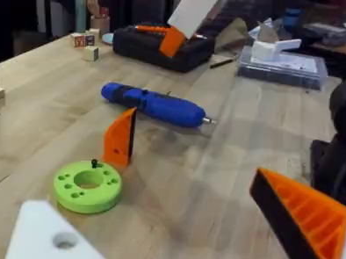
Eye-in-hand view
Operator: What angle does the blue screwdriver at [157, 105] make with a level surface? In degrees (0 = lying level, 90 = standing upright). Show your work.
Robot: Ends: right [214, 124]; left [102, 87]
Axis, left to right (right, down, forward): x=0.89, y=0.34, z=-0.32
Up: x=0.16, y=-0.86, z=-0.49
Result: 0 deg
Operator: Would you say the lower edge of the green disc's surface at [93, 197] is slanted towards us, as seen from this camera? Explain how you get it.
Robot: Normal (right, down, forward): x=0.15, y=-0.85, z=-0.51
Result: yes
